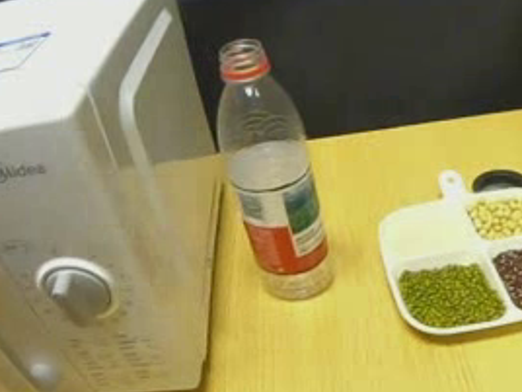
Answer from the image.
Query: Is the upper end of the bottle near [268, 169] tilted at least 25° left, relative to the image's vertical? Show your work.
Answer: Ends: upper [235, 40]; lower [304, 297]
Result: no
